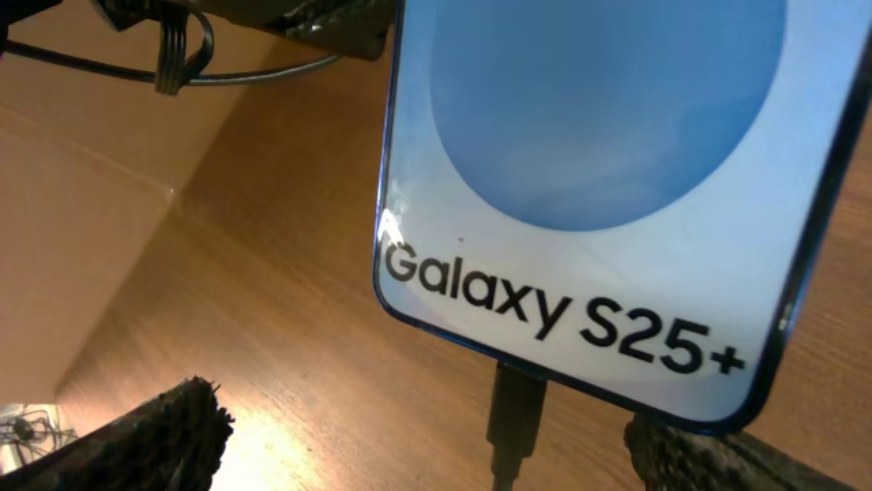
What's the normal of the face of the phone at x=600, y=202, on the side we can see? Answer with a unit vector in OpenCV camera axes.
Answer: x=-0.53, y=0.10, z=-0.84
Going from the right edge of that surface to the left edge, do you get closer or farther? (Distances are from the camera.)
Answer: farther
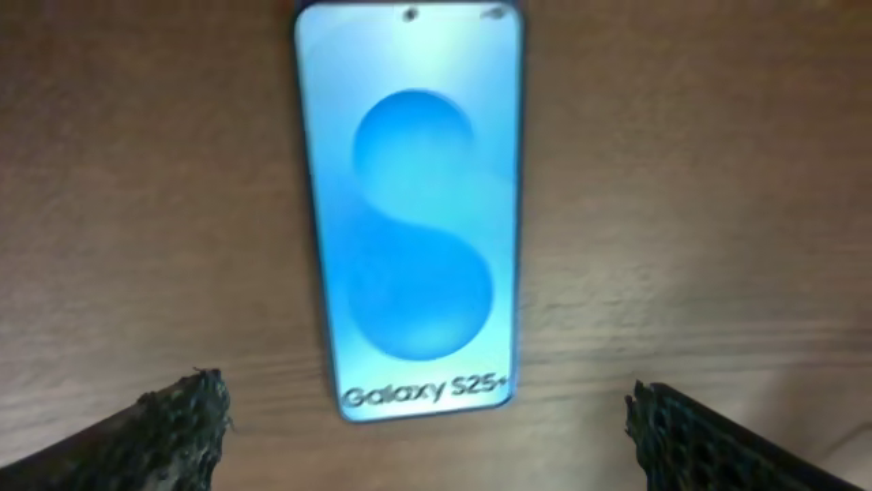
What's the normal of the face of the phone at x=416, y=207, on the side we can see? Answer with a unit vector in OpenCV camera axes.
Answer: x=0.13, y=0.31, z=-0.94
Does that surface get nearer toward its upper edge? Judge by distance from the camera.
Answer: yes
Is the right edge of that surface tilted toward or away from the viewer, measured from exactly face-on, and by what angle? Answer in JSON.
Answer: {"direction": "away", "degrees": 5}
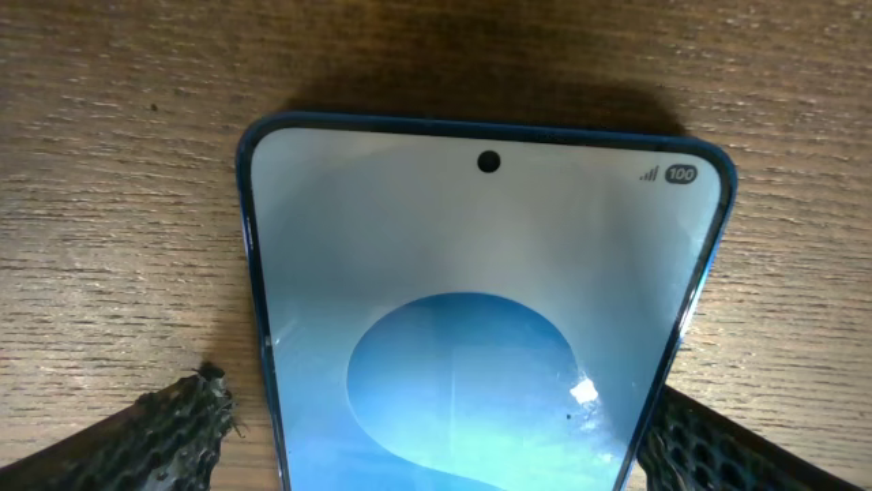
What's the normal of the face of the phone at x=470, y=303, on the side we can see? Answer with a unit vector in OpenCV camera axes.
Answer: x=-0.01, y=0.44, z=-0.90
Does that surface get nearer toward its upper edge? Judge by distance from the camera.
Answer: yes
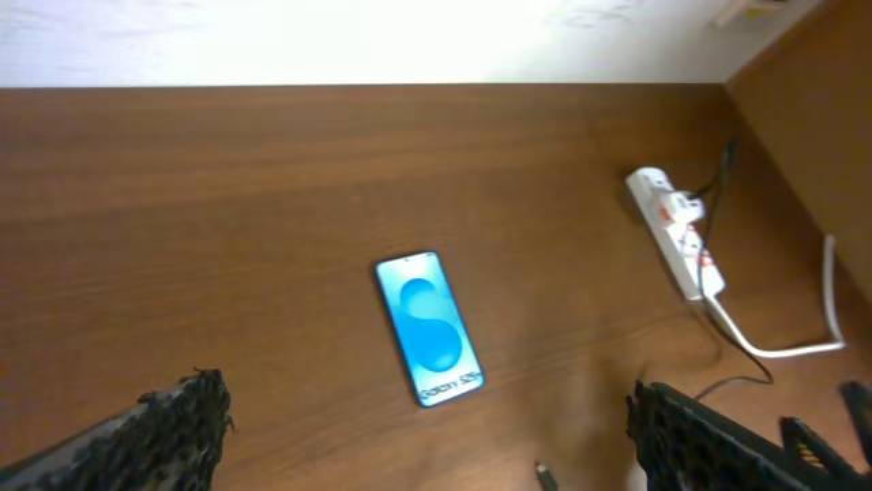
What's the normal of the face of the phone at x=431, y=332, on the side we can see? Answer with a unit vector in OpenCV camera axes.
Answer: x=0.32, y=-0.41, z=-0.85
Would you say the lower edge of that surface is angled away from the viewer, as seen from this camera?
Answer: no
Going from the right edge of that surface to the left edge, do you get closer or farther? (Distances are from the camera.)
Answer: closer
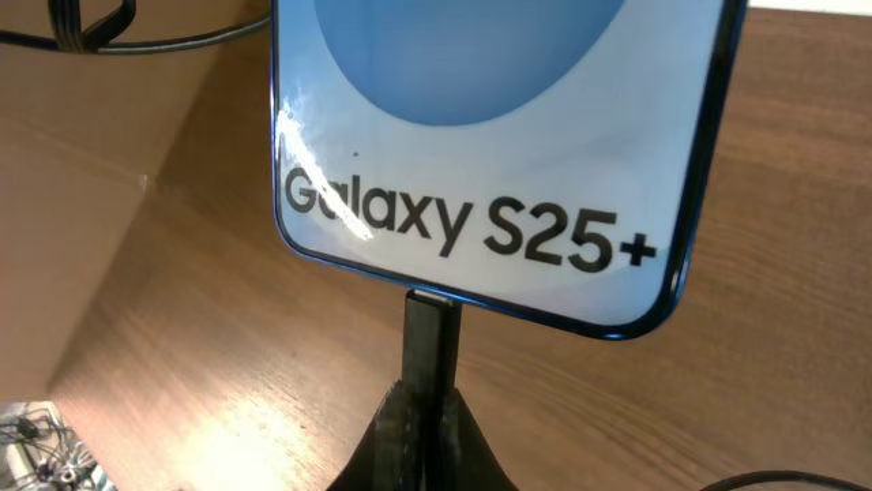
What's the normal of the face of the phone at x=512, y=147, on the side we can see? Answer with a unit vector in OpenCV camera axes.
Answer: x=-0.46, y=0.20, z=-0.86
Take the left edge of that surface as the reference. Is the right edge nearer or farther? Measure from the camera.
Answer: nearer
